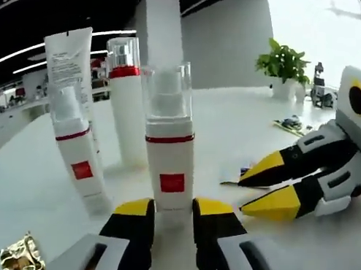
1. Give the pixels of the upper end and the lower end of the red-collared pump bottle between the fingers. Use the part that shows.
166,64 and 174,226
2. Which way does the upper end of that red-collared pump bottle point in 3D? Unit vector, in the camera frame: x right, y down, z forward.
[-0.03, -0.95, -0.32]
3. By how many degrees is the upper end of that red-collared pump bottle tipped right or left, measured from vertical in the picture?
left by 3 deg
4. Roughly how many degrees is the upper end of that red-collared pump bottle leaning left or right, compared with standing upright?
0 deg
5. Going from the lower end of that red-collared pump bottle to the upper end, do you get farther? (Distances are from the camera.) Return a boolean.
false
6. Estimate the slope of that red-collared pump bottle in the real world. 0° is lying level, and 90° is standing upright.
86 deg
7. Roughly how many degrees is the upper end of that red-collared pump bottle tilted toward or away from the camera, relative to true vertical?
away by 4 deg
